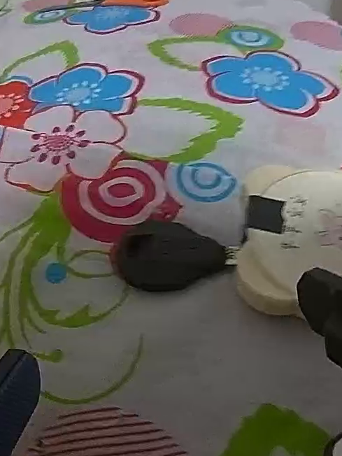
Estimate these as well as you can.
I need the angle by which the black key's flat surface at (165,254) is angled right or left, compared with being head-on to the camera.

Left by 3°.

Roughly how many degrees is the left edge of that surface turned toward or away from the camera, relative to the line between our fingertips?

Toward by 1°.

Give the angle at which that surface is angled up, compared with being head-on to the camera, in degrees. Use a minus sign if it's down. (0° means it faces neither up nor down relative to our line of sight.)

38

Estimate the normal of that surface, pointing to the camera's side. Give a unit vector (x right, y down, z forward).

[-0.03, -0.66, -0.75]

